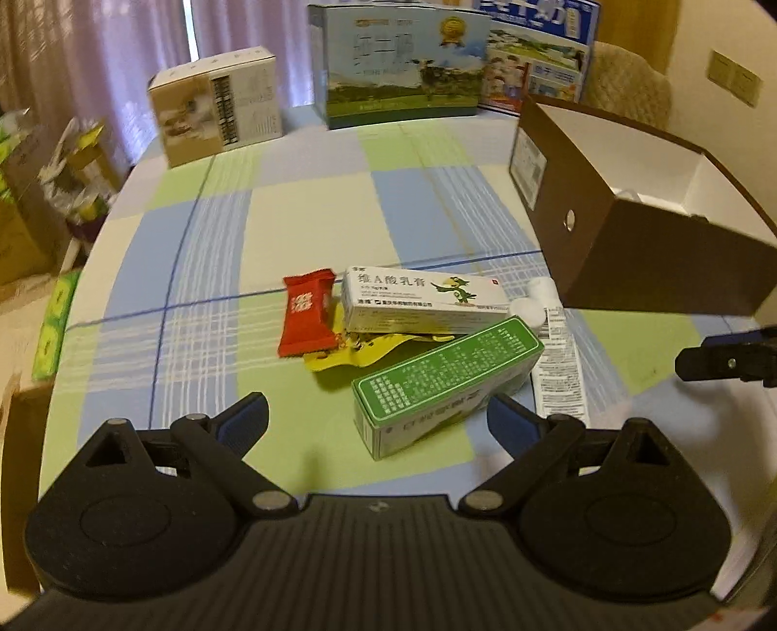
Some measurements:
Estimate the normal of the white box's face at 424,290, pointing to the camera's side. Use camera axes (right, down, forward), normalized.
x=0.26, y=-0.62, z=-0.74

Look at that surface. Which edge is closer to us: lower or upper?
The lower edge

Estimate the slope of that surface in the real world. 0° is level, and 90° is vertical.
13°

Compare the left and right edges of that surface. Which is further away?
The right edge

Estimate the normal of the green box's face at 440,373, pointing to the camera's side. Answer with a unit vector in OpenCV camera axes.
x=0.07, y=-0.60, z=-0.80

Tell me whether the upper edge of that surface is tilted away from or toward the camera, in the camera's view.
Away from the camera

